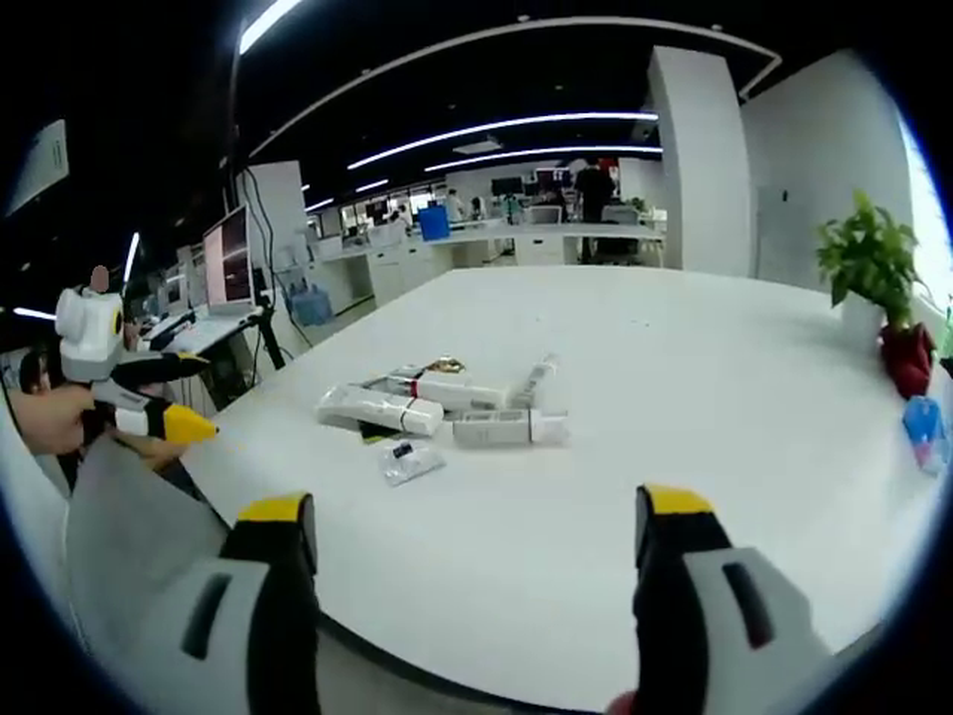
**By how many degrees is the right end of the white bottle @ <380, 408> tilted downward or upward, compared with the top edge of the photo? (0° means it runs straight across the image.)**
Down by 13 degrees.

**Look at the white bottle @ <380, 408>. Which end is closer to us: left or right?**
Right.

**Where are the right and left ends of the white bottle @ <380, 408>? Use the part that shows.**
<441, 421> and <320, 394>

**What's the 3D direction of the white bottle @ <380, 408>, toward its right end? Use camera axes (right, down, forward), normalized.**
(0.91, 0.07, -0.41)

